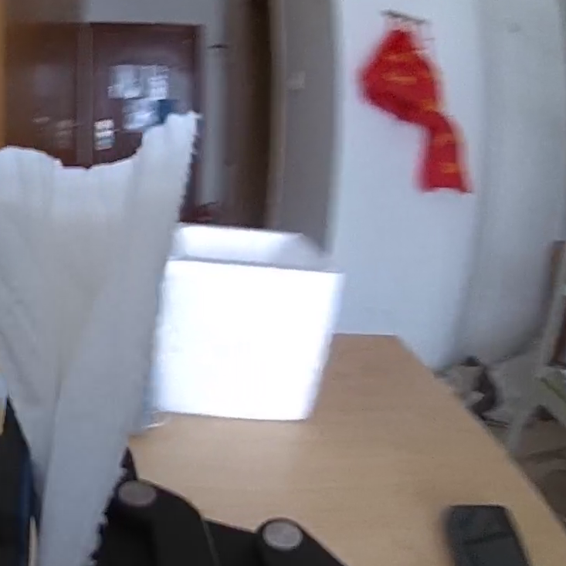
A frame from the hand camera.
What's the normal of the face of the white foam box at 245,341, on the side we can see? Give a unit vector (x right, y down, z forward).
x=0.19, y=0.31, z=-0.93
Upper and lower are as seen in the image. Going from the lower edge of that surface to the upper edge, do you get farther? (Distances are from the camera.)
No
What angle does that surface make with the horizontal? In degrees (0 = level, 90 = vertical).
89 degrees
